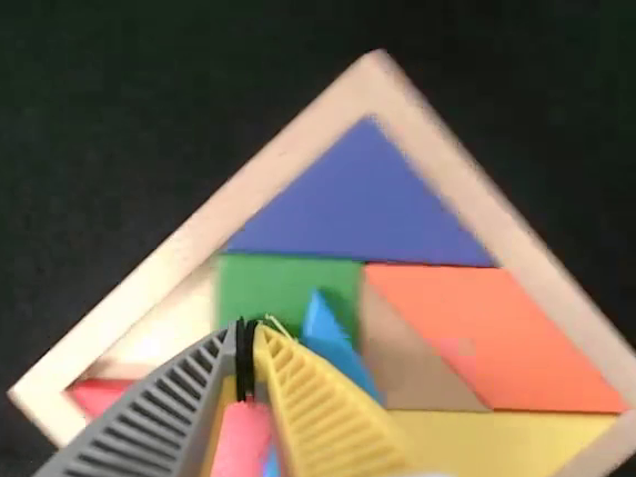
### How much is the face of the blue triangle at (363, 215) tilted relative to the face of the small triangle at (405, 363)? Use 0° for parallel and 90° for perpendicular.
1 deg

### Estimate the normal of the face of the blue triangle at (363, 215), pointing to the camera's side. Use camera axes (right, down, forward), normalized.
x=0.05, y=0.03, z=-1.00

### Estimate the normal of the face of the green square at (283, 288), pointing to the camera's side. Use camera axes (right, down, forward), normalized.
x=0.04, y=0.04, z=-1.00

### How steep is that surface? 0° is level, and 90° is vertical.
1 deg

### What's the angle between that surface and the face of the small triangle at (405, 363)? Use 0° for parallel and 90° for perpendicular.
1 deg

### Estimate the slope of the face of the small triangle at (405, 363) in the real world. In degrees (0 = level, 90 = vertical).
1 deg

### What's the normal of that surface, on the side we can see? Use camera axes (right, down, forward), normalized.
x=0.04, y=0.05, z=-1.00

